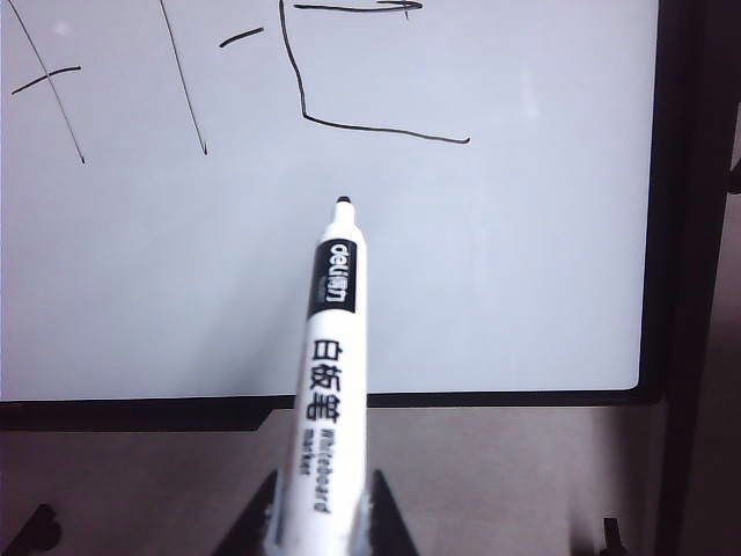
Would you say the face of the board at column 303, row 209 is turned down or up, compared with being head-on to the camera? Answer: Down.
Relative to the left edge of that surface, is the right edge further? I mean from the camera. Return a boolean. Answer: False
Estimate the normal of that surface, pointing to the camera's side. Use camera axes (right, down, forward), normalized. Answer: x=-0.18, y=0.56, z=-0.81
